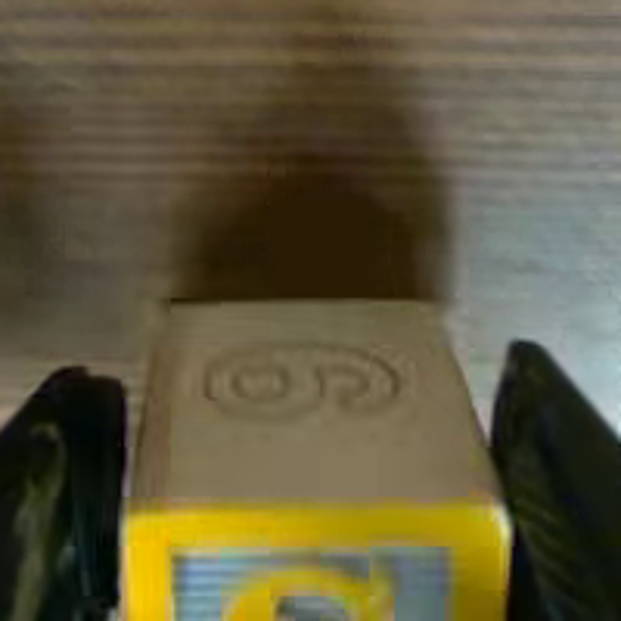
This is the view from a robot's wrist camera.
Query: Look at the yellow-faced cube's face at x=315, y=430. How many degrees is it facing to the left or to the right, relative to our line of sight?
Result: 1° right
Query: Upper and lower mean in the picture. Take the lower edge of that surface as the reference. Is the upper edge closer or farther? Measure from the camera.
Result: Farther
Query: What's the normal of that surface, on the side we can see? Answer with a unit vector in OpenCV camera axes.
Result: x=0.01, y=-0.86, z=-0.51
